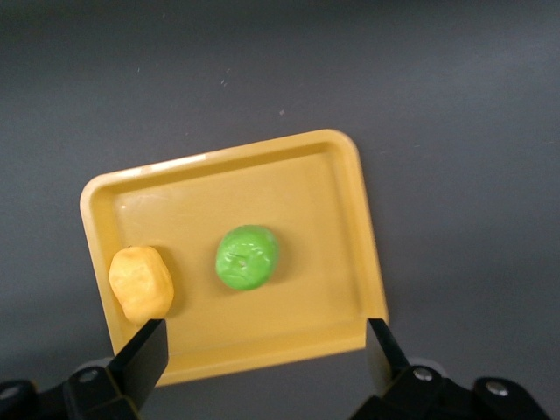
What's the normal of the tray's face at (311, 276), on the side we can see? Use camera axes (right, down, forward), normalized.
(0.00, 0.05, -1.00)
